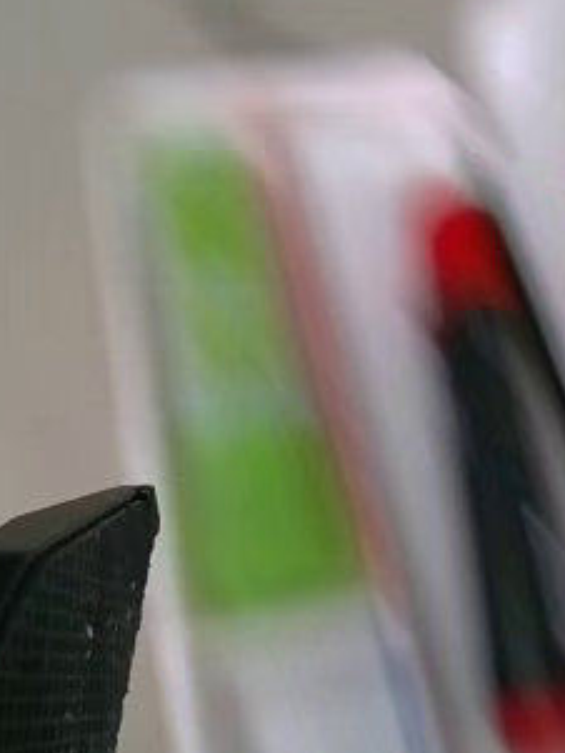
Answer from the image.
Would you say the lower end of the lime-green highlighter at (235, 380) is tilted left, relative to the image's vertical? Nope.
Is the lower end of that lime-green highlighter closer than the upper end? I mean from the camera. Yep.
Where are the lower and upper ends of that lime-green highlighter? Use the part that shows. (277, 613) and (192, 138)
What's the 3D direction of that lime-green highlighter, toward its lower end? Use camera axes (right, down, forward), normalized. x=0.17, y=0.82, z=-0.54
